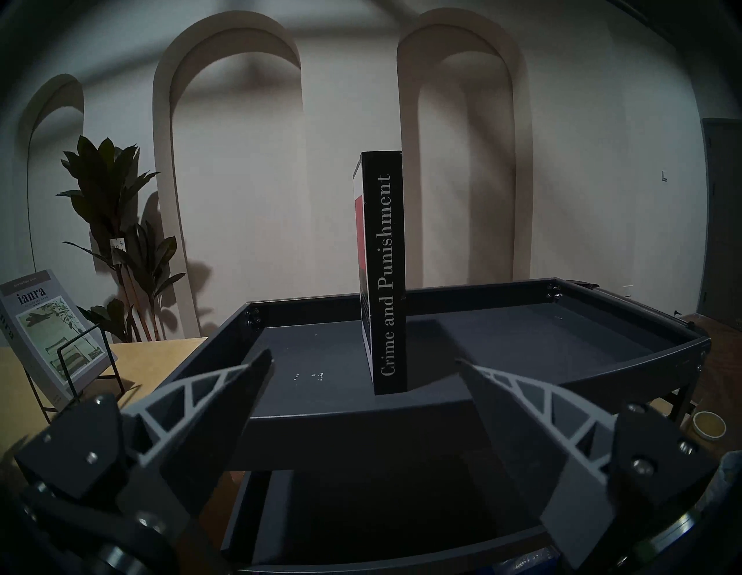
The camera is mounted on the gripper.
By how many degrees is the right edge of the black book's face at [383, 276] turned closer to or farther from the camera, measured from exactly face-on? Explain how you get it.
Normal (right, down, forward): (0.06, 0.25, -0.97)
Result: farther by 6 degrees
